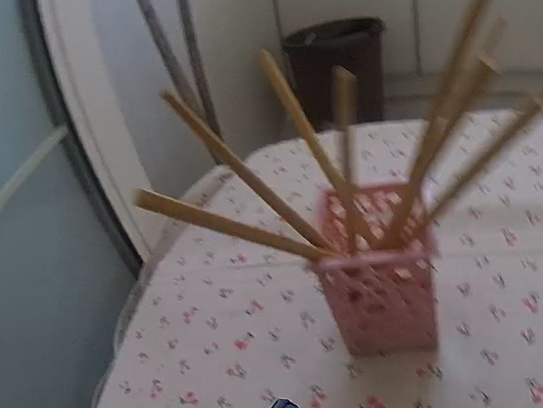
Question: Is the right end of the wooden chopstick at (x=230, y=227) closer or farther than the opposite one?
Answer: Farther

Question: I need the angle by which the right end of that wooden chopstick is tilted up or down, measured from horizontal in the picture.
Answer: 18 deg down

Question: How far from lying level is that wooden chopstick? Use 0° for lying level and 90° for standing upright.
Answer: 51 deg

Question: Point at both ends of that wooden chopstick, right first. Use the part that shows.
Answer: (x=329, y=258) and (x=135, y=196)

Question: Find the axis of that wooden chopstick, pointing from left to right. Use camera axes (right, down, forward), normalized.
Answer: (0.72, 0.29, 0.62)

